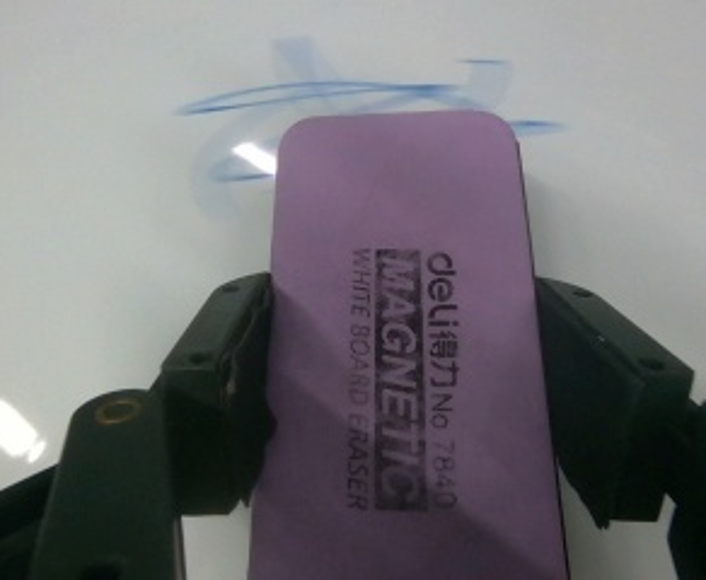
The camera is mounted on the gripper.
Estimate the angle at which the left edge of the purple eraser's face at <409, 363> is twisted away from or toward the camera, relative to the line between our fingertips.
5° away from the camera
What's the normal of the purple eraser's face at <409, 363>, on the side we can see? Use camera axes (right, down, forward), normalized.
x=-0.07, y=-0.26, z=-0.96
